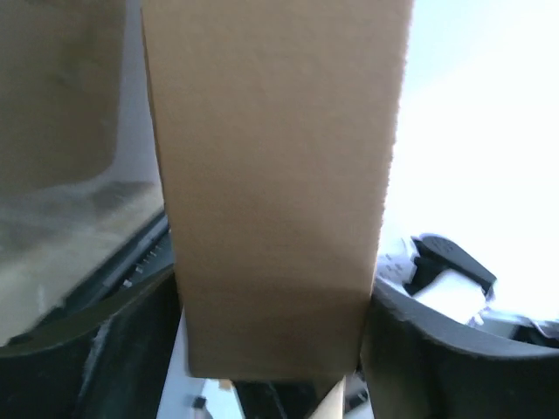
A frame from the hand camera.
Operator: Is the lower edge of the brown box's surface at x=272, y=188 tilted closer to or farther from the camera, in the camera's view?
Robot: farther
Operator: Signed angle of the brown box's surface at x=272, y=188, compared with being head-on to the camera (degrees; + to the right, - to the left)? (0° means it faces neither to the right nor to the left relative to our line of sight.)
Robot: -2
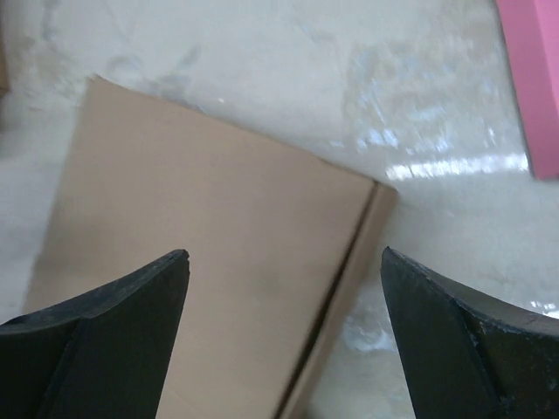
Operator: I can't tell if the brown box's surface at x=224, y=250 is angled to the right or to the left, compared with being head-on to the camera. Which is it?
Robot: left
